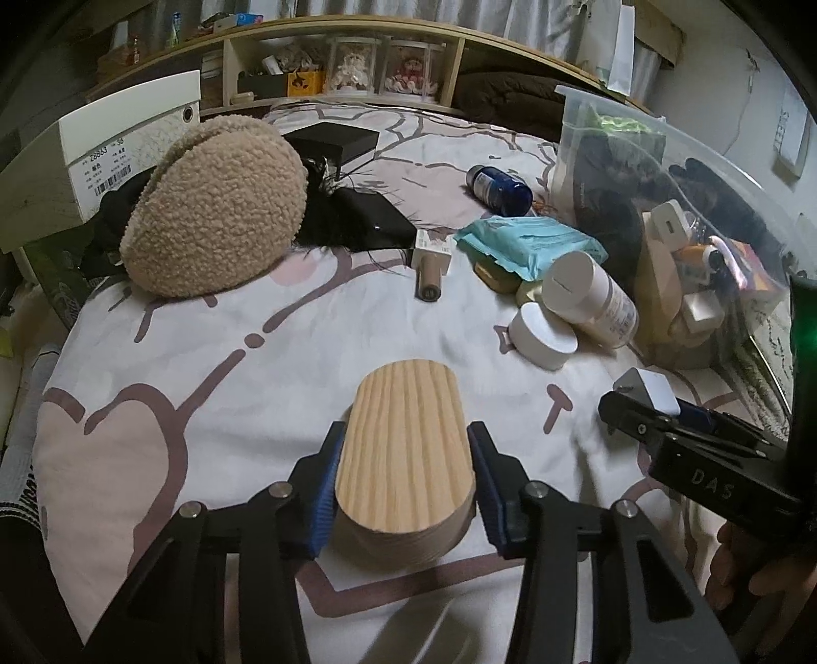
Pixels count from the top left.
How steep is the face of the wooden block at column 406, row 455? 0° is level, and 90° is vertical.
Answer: 16°.
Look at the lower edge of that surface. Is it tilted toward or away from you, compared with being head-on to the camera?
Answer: Toward me.
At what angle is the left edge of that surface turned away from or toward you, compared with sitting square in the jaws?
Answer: Away from me by 1°.
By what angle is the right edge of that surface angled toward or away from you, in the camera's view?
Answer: 0°.
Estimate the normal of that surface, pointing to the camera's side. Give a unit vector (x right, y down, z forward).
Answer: (0.00, -0.82, -0.58)
